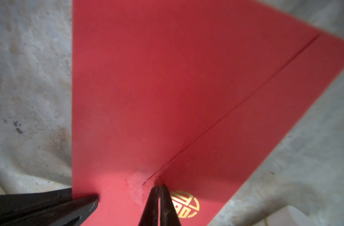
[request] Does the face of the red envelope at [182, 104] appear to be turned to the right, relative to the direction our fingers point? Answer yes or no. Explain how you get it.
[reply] Normal (right, down, forward): (-0.09, 0.30, -0.95)
Fingers: (-0.12, -0.39, 0.91)
Result: No.
